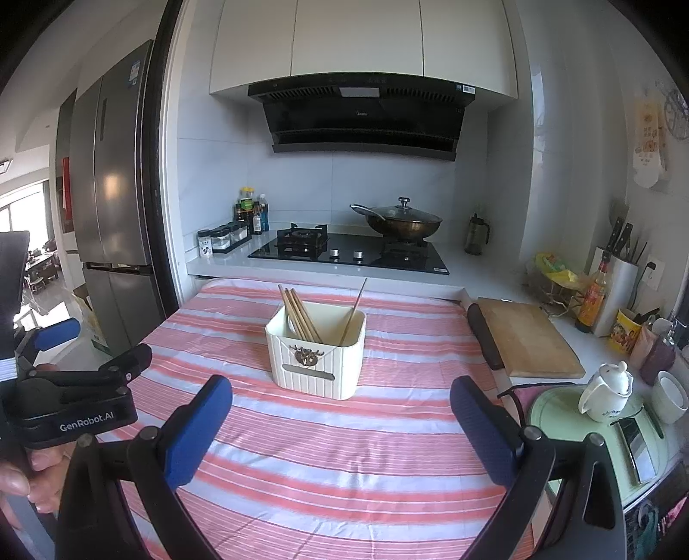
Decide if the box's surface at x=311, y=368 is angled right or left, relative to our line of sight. left
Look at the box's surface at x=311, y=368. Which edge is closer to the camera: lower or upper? upper
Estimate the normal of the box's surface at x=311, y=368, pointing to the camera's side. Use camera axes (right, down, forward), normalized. x=-0.21, y=0.39, z=-0.90
